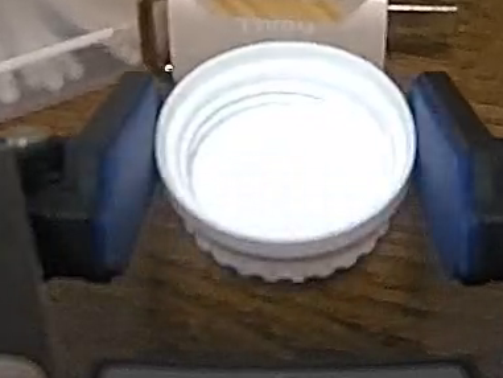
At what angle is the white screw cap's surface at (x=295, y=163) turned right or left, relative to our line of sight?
2 degrees left

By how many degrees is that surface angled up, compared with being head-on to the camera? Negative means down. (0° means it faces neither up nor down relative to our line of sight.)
36

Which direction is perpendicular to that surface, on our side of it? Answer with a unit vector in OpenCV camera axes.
x=-0.06, y=-0.57, z=-0.82

